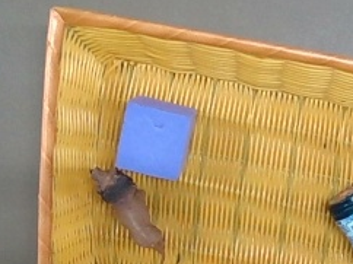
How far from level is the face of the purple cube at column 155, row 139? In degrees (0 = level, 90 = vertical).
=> 6 deg.
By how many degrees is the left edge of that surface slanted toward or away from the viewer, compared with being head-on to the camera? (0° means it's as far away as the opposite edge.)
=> 14 deg away from the viewer.
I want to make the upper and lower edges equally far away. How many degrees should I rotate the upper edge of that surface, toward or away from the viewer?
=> Turn it 8 deg away from the viewer.
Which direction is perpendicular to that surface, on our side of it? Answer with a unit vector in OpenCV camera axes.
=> [-0.20, 0.12, -0.97]
